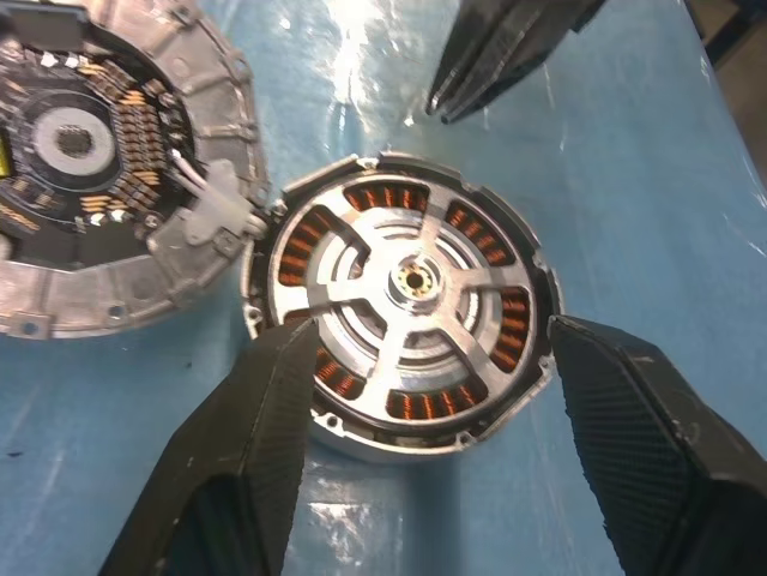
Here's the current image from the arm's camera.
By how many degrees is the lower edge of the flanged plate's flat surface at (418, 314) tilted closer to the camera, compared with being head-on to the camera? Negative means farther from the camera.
23
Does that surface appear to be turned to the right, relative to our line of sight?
Yes
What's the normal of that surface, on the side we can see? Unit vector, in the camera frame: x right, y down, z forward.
(0.23, -0.42, -0.88)
